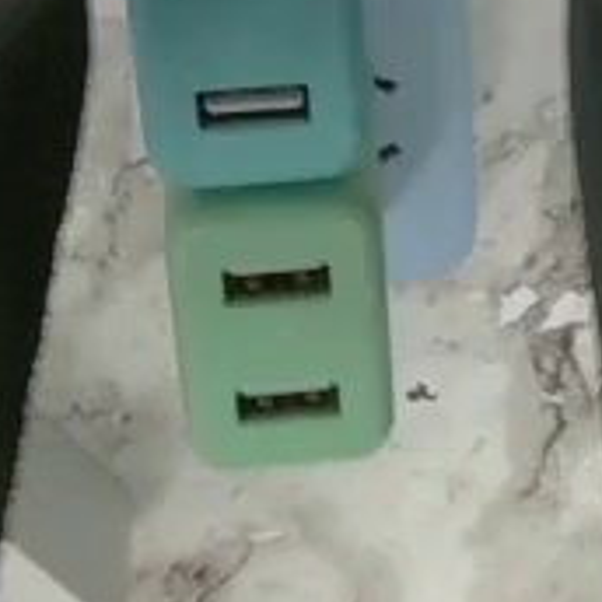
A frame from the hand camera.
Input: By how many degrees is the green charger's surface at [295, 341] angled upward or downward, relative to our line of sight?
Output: downward by 41°
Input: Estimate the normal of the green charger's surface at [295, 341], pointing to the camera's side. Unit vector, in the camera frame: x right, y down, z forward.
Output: x=0.02, y=0.63, z=-0.77
